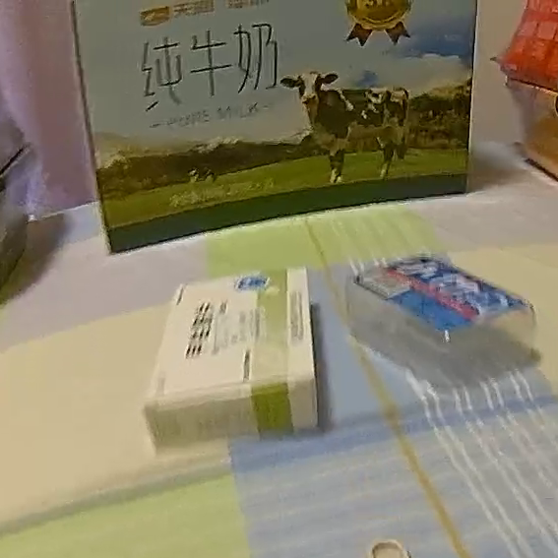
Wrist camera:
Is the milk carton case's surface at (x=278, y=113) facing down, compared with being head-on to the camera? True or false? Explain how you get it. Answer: Normal (right, down, forward): x=0.17, y=0.37, z=-0.91
Result: True
